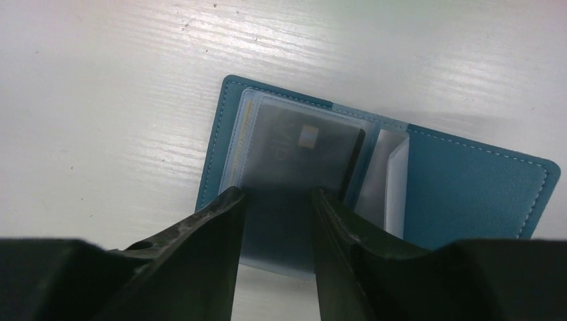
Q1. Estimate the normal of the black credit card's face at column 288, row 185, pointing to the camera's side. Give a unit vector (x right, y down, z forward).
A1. [-0.04, 0.24, -0.97]

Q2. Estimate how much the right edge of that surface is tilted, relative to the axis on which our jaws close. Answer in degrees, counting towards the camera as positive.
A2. 3

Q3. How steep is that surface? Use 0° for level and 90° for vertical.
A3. 2 degrees.

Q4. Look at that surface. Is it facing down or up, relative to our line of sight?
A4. Down.

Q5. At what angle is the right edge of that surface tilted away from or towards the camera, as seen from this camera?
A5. 2 degrees towards the camera.

